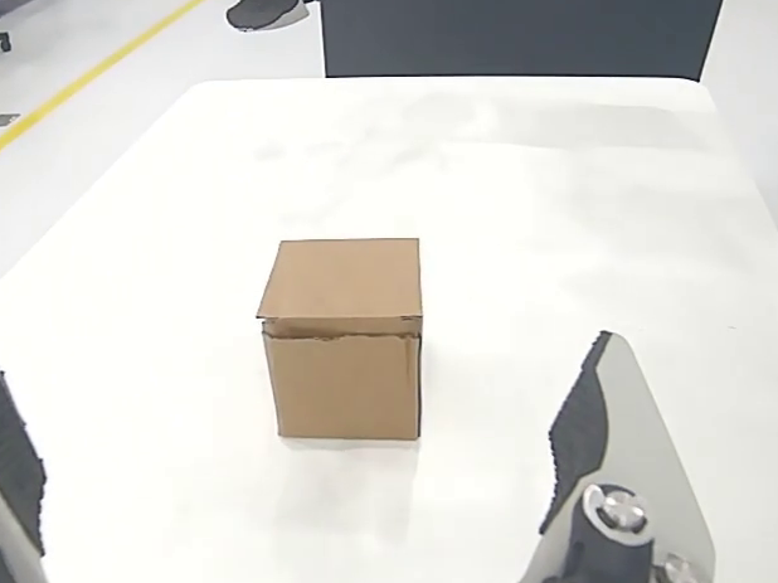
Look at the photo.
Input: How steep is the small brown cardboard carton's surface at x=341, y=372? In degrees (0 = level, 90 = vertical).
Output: 85°.
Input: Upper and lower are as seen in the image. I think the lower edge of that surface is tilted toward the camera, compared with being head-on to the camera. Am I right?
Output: Nope.
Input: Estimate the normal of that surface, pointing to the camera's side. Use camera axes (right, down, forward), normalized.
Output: [-0.03, 0.57, -0.82]
